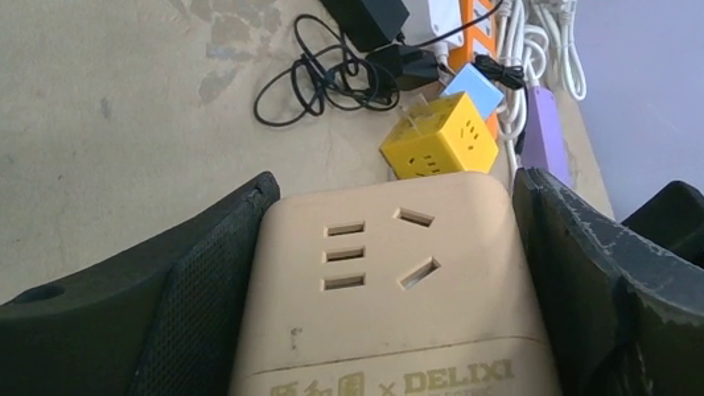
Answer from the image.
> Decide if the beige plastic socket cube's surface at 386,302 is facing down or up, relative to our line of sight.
up
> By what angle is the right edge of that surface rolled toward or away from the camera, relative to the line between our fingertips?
5 degrees toward
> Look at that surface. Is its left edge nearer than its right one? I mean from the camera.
no
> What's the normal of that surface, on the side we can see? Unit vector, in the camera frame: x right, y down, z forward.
(-0.17, -0.67, -0.72)
